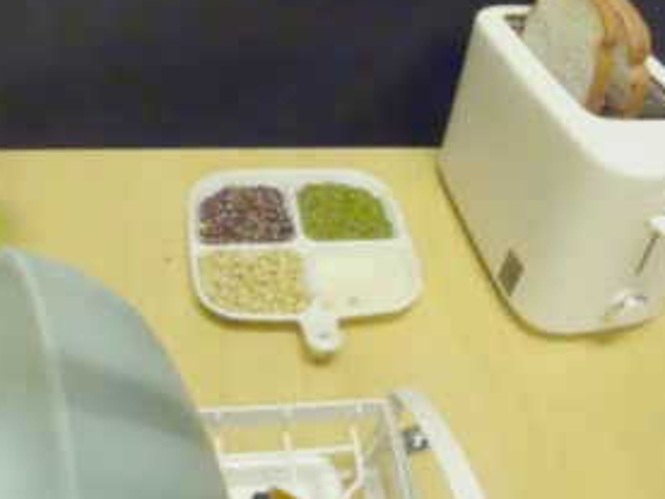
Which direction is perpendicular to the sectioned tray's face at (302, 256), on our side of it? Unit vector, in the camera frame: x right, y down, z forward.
x=0.12, y=-0.71, z=-0.69

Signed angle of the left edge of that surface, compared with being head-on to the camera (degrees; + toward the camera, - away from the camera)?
8

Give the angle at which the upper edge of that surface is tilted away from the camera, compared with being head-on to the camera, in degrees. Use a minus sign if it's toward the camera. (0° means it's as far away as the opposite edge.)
45

